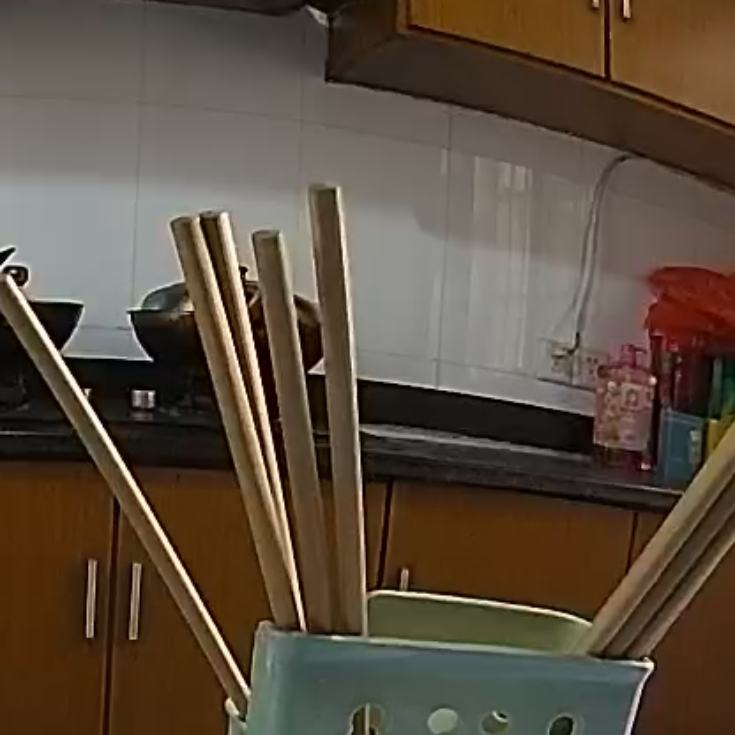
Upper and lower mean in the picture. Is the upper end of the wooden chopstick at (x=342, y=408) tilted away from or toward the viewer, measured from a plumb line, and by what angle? Toward the viewer by 26°
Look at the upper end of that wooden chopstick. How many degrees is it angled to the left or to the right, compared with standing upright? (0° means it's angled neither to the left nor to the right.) To the left by 8°
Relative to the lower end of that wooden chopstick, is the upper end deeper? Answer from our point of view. No
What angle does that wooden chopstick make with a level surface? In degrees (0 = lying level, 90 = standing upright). 63°
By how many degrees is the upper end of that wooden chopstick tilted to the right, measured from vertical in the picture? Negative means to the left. -3
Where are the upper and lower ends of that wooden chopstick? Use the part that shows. (x=325, y=186) and (x=351, y=633)
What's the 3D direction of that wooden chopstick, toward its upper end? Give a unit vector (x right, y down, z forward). [-0.02, -0.92, -0.40]
